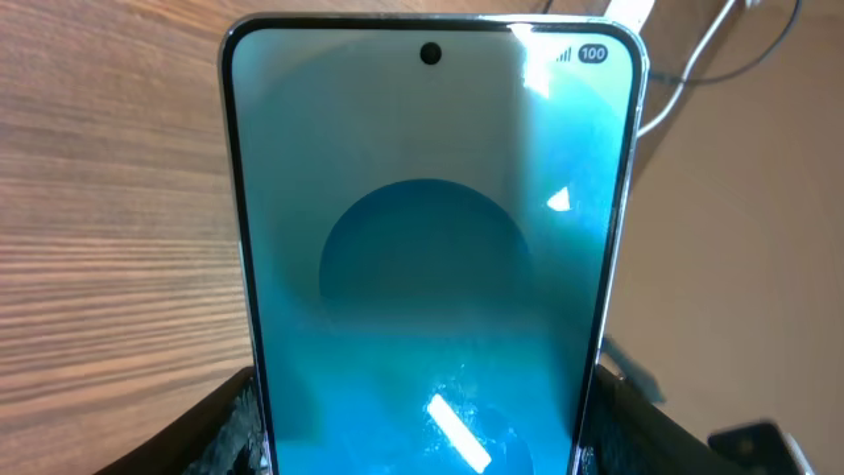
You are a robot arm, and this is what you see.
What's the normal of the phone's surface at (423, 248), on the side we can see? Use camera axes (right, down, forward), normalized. [-0.01, 0.28, -0.96]
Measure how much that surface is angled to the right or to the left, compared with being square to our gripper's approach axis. 0 degrees.
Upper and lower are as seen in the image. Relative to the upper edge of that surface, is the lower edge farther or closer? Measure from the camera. Farther.
